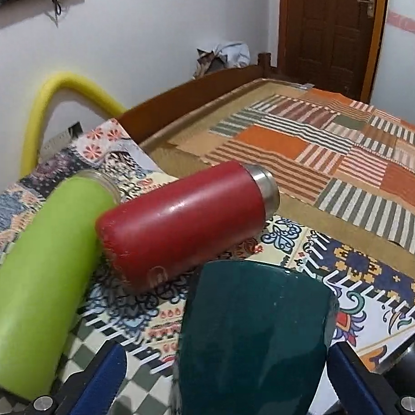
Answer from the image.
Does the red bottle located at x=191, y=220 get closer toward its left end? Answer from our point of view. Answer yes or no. Yes.
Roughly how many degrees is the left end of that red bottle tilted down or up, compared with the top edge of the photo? Down by 27 degrees.
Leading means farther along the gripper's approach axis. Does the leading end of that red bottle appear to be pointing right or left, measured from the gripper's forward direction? Right.
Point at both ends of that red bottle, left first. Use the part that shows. x=109, y=264 and x=275, y=179
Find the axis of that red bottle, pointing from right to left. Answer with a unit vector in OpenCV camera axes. [-0.84, 0.42, -0.35]
